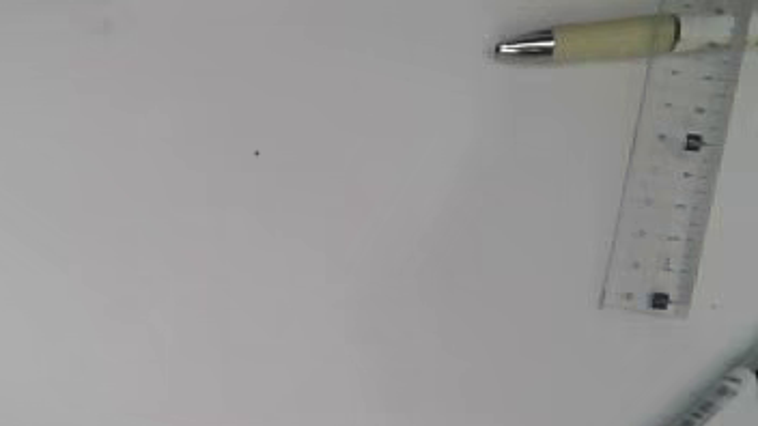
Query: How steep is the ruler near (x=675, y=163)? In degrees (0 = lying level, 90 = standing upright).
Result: 0 deg
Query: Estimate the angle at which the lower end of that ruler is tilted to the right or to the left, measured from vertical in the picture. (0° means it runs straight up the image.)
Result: Left by 12 deg
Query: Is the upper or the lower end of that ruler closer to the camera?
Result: Lower
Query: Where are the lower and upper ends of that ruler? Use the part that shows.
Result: (x=642, y=313) and (x=710, y=0)
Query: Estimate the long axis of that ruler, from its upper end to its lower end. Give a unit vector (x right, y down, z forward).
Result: x=-0.17, y=0.95, z=-0.24
